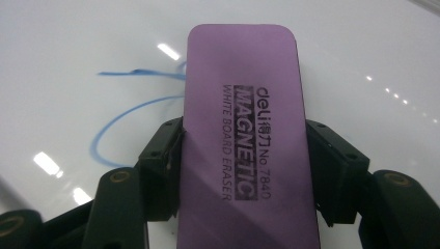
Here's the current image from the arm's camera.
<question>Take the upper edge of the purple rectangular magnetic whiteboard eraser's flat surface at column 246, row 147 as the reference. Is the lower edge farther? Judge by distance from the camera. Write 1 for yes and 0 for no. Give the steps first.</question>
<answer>Normal (right, down, forward): [0.03, -0.25, -0.97]
Result: 0</answer>
